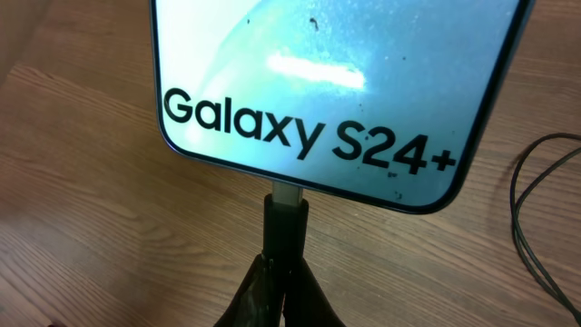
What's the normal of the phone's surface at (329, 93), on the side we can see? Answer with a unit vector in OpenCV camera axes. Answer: (-0.26, 0.36, -0.89)
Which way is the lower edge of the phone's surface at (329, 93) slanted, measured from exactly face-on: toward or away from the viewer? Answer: away
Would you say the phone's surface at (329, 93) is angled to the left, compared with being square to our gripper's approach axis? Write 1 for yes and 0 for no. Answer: 1
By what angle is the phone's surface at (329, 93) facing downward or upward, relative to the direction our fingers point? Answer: up by 2°
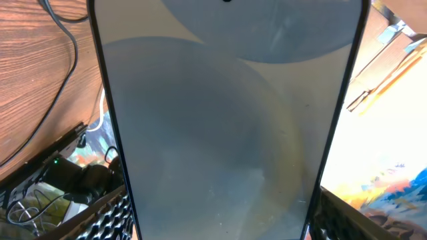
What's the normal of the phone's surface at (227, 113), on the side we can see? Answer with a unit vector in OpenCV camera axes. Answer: (-0.04, 0.39, -0.92)
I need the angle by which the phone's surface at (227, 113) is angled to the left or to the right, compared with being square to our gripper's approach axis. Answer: left by 2°
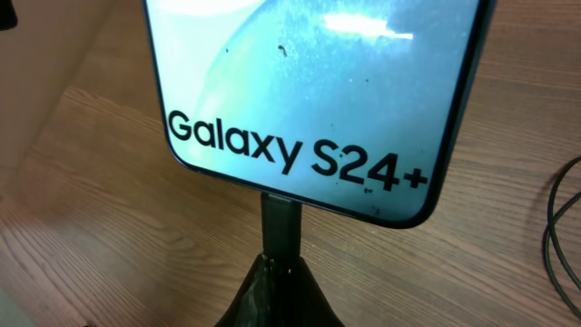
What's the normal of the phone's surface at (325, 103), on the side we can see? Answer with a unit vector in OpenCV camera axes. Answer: (-0.36, 0.39, -0.84)
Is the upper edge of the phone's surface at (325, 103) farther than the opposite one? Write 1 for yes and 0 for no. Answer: 0
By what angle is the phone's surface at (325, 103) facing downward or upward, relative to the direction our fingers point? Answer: 0°
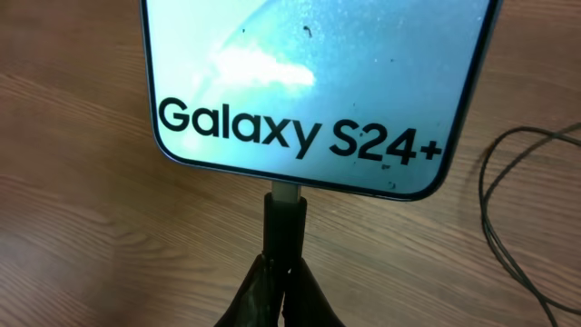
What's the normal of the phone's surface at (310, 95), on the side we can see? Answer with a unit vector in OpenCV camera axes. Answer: (-0.14, 0.36, -0.92)
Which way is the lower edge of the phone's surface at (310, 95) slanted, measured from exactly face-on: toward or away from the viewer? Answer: away
